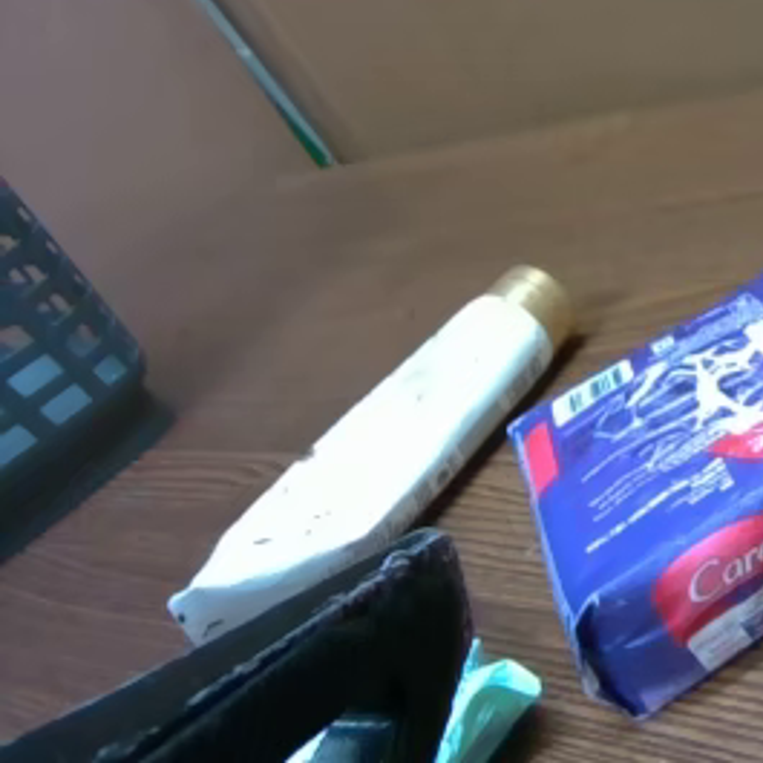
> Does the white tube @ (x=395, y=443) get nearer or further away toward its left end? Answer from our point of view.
Nearer.
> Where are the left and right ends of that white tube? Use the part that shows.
(x=188, y=638) and (x=561, y=287)
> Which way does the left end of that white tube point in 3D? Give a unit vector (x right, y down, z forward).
x=-0.66, y=0.64, z=-0.38
